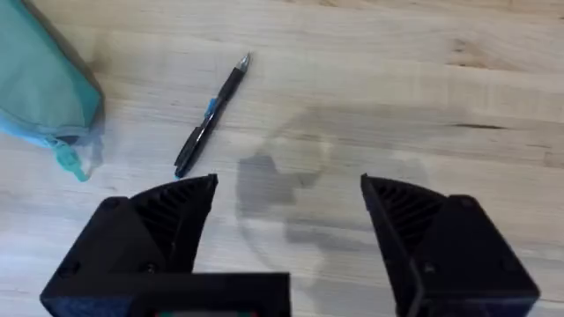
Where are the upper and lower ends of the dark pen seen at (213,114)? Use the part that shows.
(250,53) and (175,176)
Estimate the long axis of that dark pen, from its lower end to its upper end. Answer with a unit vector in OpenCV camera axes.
(0.53, -0.84, -0.10)
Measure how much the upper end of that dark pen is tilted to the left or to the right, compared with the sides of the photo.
31° right
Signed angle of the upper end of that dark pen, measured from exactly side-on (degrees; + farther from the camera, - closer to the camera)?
-6
